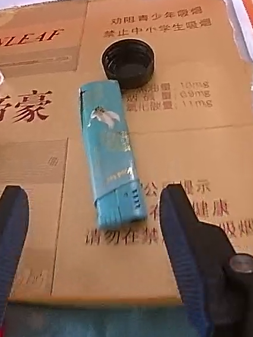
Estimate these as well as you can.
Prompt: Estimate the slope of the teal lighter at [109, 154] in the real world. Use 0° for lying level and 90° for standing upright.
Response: 3°.

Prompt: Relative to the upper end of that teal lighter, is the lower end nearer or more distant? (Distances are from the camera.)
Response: Nearer.

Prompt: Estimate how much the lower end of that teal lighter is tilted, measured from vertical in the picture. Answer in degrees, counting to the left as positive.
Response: -11

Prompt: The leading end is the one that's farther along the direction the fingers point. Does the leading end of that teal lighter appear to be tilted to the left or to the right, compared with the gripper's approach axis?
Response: Left.

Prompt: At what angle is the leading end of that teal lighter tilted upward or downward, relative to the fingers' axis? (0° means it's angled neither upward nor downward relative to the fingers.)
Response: 36° up.

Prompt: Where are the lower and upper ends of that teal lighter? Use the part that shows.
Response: [123, 226] and [96, 81]

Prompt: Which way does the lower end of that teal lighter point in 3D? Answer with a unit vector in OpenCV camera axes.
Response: [0.18, 0.87, -0.46]

